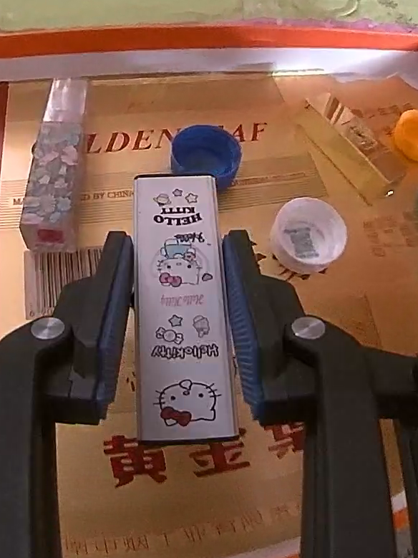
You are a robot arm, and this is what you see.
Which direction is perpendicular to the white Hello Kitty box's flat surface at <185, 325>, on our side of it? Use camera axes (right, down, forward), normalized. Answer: [0.09, -0.30, -0.95]
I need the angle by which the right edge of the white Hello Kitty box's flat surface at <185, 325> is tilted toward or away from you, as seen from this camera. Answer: 2 degrees away.
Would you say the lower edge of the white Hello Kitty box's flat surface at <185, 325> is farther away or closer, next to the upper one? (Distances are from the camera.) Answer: Closer.
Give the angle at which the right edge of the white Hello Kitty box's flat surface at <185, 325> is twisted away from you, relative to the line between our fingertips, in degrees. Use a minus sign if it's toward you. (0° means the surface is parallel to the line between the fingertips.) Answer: 1
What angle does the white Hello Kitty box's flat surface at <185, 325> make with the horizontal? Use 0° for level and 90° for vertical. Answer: 7 degrees.
